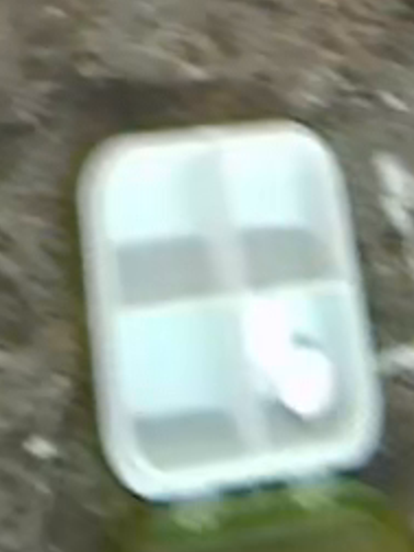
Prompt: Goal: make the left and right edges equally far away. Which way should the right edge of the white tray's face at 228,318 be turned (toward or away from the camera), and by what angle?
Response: Turn it 25 degrees toward the camera

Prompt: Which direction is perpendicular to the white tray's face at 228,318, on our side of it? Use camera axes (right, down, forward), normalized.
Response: [0.40, -0.04, -0.91]

